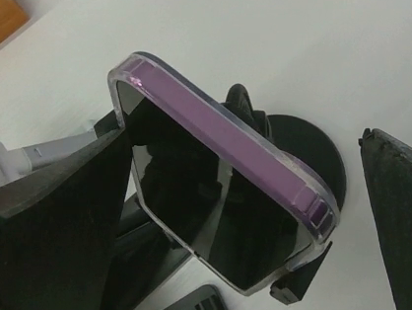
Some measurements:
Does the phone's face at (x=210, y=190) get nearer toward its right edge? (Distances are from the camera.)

yes

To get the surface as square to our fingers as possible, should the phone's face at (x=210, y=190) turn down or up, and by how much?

turn it down by 6°

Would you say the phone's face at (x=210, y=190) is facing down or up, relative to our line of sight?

down

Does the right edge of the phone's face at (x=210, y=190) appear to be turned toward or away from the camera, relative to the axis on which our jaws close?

toward

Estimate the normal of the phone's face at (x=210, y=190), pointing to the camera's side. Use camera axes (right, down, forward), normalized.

(-0.61, 0.66, -0.43)

